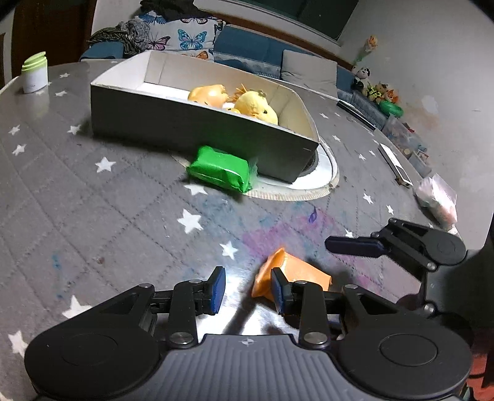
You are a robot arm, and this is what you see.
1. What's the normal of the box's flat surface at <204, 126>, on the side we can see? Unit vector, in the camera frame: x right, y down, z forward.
(-0.02, 0.76, -0.65)
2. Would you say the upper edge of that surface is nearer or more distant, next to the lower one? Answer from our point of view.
nearer
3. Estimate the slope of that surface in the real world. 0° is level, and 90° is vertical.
87°
